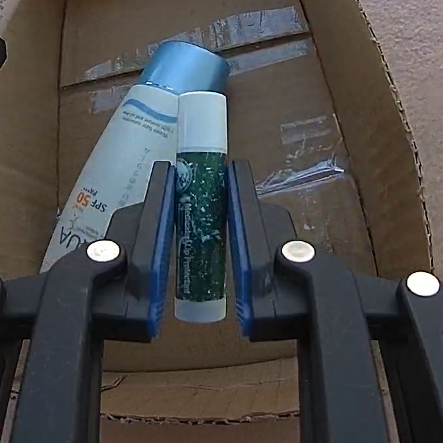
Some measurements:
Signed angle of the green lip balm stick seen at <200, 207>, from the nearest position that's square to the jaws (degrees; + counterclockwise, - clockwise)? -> 1
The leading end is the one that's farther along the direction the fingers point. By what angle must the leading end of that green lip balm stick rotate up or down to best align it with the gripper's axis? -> turn it down by 56°
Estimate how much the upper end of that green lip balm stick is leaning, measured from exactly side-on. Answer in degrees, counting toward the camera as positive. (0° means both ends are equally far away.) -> 0
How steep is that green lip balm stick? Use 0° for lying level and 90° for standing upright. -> 10°
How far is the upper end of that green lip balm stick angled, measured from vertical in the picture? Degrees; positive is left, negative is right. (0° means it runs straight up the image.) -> 1
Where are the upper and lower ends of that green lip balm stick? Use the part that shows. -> <199, 91> and <201, 322>
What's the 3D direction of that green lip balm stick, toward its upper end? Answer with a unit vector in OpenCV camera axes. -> x=-0.02, y=-1.00, z=-0.03
